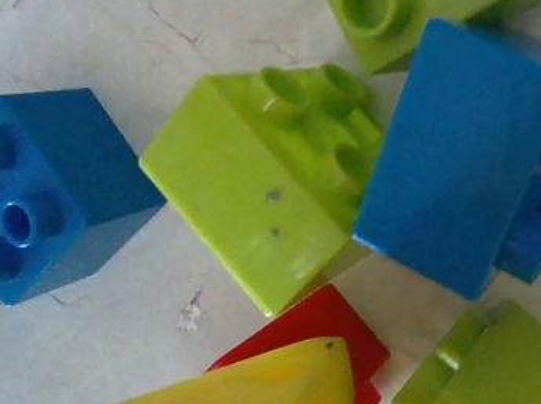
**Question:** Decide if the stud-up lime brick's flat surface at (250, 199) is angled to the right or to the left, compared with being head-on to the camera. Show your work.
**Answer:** Normal (right, down, forward): (-0.59, 0.23, -0.78)
Result: left

